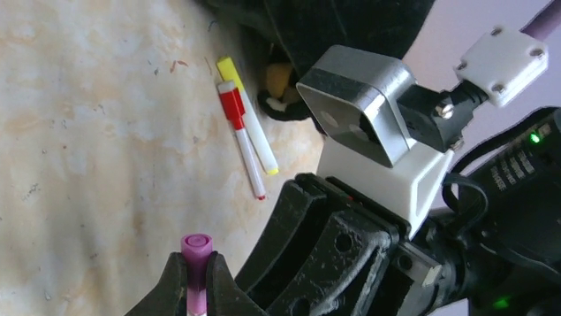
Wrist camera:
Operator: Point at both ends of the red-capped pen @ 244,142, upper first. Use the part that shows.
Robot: 225,81 and 262,200
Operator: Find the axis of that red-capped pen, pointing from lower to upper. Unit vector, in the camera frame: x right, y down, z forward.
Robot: x=-0.24, y=-0.88, z=-0.42
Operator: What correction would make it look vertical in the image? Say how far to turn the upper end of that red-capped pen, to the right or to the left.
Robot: Turn it right by 17°
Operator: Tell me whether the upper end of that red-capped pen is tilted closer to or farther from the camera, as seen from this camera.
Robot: Closer
